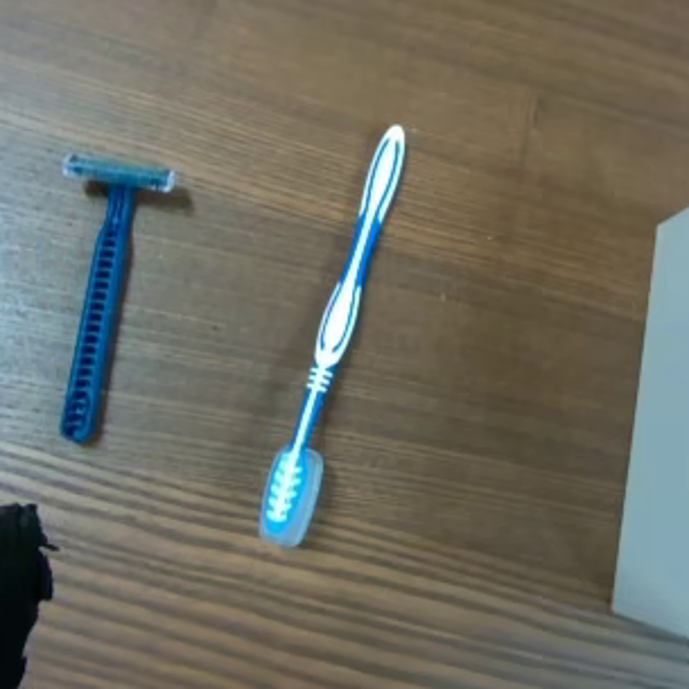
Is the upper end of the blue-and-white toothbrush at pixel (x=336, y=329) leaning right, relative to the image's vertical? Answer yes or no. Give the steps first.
Ends: upper (x=398, y=125); lower (x=272, y=542)
Result: Yes
